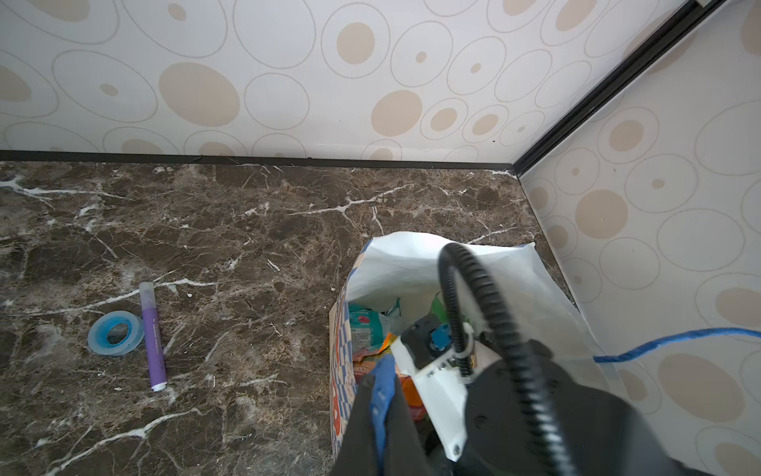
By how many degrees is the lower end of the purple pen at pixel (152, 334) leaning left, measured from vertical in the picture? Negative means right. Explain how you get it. Ends: lower (159, 390); upper (145, 281)
Result: -7
